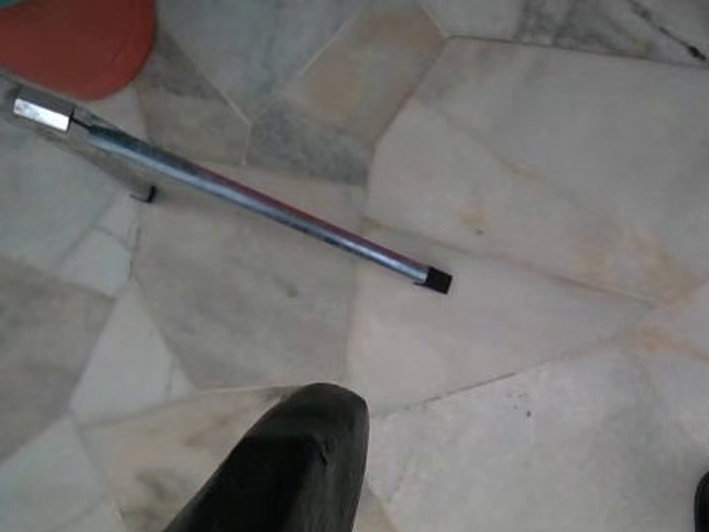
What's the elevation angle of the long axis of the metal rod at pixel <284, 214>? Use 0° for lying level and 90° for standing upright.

55°

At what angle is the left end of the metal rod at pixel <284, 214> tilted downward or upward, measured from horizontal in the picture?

23° upward

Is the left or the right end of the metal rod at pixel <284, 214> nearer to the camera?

The left end

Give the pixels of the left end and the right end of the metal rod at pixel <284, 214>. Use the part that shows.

<79, 127> and <450, 284>

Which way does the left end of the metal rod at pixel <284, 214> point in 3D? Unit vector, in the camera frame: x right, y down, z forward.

x=-0.83, y=-0.32, z=-0.46

